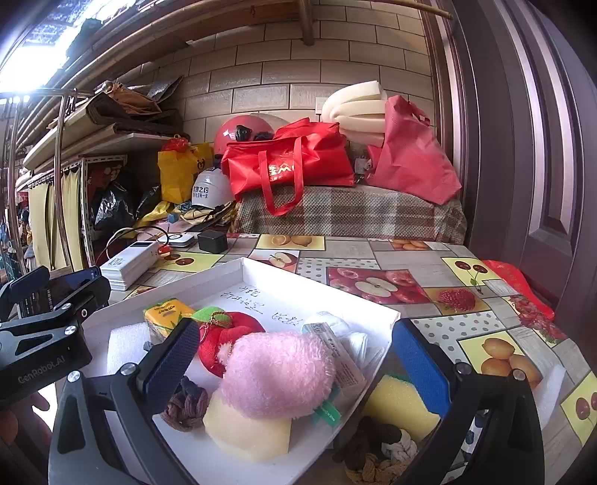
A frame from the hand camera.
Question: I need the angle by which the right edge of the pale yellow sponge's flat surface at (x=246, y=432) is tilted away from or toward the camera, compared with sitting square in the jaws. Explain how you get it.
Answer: Normal (right, down, forward): (0.04, -0.89, -0.46)
Line between the fingertips: (1.00, 0.00, 0.01)
Result: Away by 2°

